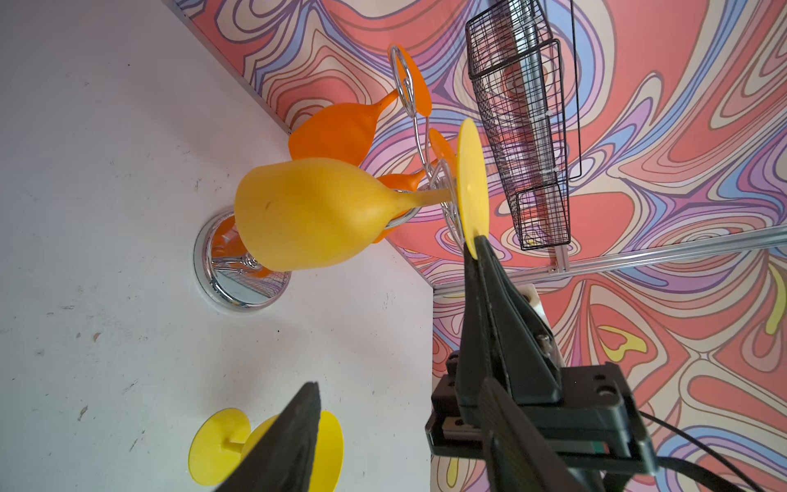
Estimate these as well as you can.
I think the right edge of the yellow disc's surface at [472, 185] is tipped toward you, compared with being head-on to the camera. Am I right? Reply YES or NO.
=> NO
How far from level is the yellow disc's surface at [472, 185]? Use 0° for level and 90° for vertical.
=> 11°.
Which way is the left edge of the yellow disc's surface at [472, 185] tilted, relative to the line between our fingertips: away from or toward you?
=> Toward me.
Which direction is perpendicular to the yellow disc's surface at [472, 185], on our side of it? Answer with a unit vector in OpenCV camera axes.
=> (0.86, -0.04, -0.52)
